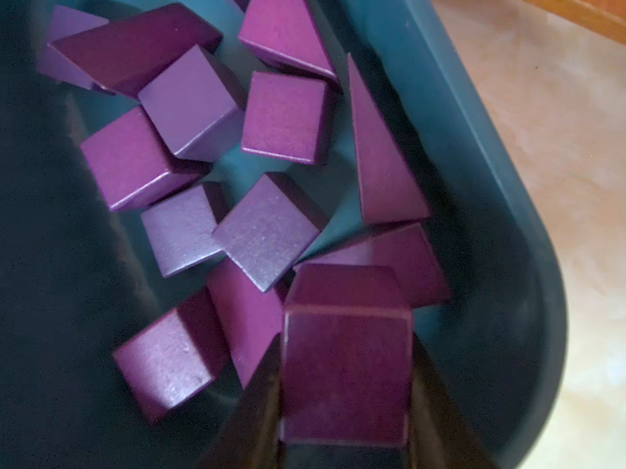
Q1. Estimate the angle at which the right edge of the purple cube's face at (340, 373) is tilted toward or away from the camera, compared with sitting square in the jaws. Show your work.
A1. Normal (right, down, forward): (-0.10, 0.13, -0.99)
Line between the fingertips: (1.00, 0.02, -0.08)
Result: 1° toward

